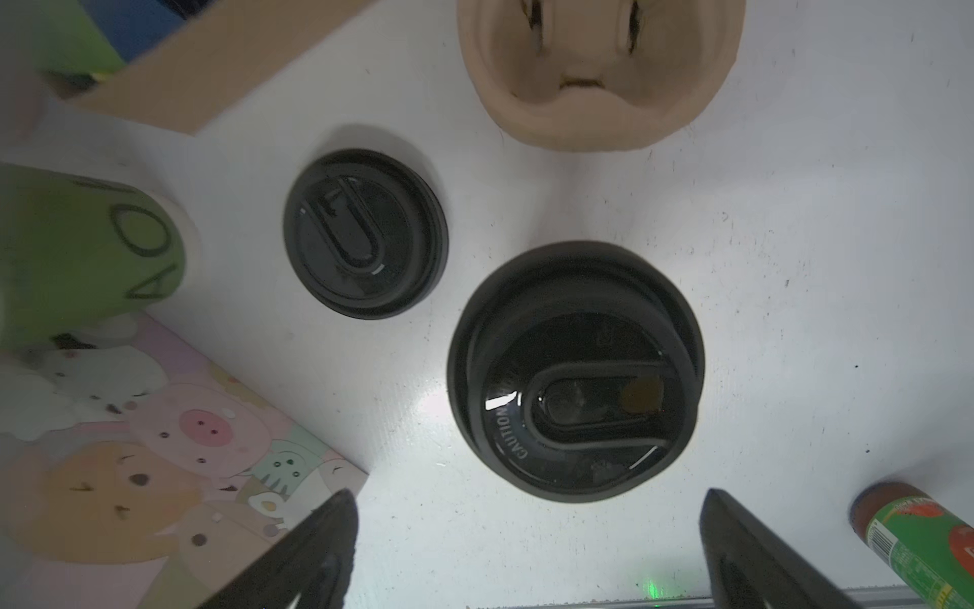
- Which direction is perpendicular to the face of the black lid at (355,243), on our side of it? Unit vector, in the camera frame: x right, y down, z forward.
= (-0.01, 0.24, -0.97)
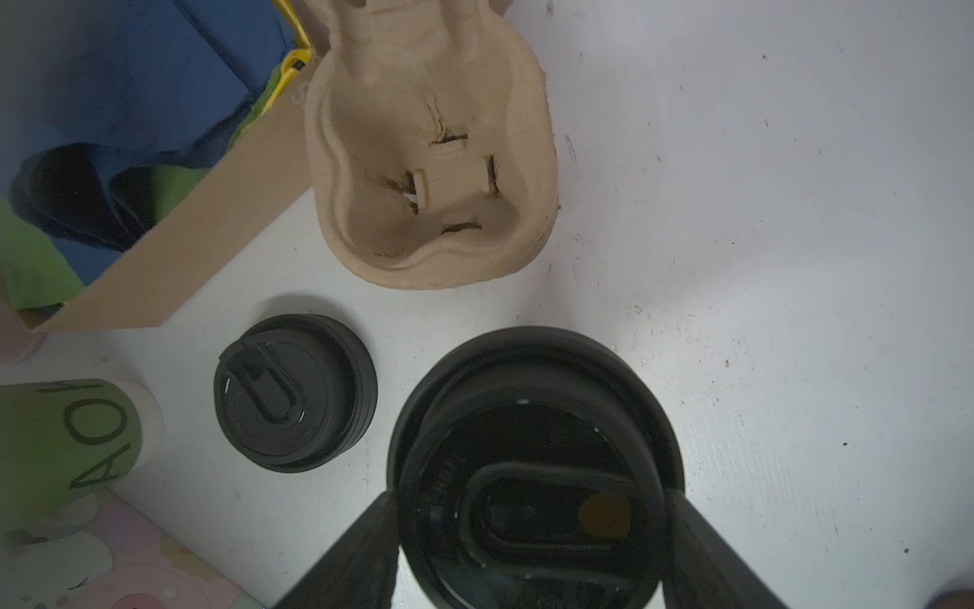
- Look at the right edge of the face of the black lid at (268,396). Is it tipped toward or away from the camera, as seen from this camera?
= Toward.
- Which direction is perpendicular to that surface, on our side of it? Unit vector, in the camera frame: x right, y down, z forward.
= (-0.07, 0.01, -1.00)
